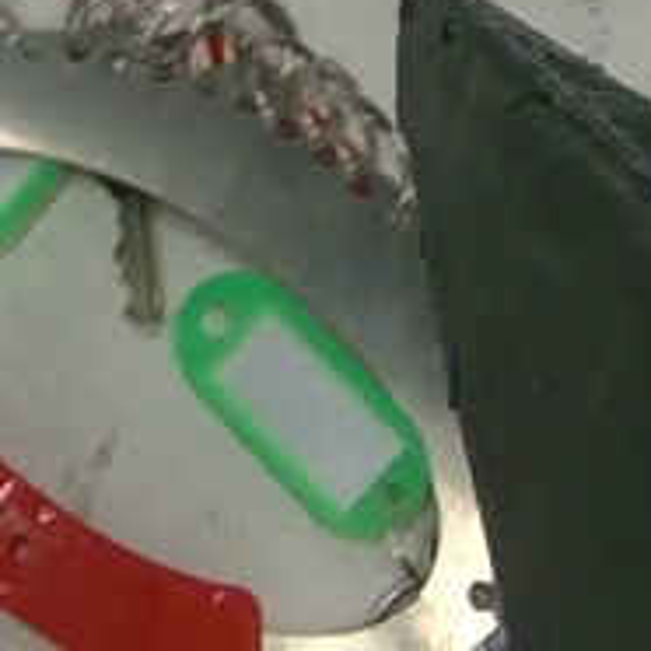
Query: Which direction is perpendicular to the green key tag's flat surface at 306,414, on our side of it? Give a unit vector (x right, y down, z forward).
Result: (0.14, -0.28, -0.95)
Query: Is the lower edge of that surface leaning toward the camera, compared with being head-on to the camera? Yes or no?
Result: Yes.
